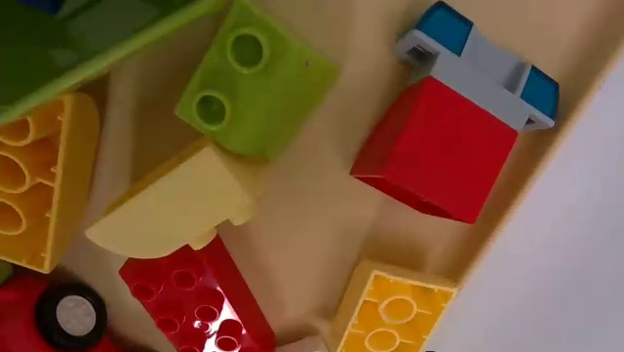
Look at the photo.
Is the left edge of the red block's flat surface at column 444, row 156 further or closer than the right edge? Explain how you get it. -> Normal (right, down, forward): [0.14, 0.06, -0.99]
Result: Closer.
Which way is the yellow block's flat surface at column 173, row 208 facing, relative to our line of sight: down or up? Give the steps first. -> Normal (right, down, forward): [-0.01, 0.41, -0.91]
Result: Down.
